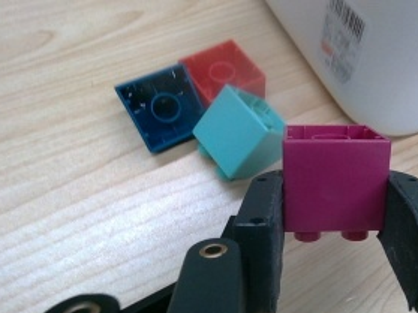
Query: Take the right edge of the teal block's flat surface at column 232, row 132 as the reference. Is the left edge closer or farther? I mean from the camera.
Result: farther
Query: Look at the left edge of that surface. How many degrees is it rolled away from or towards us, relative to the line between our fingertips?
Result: away from us by 26 degrees
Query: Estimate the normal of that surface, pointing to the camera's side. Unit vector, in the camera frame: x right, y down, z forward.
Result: [-0.67, -0.04, -0.75]
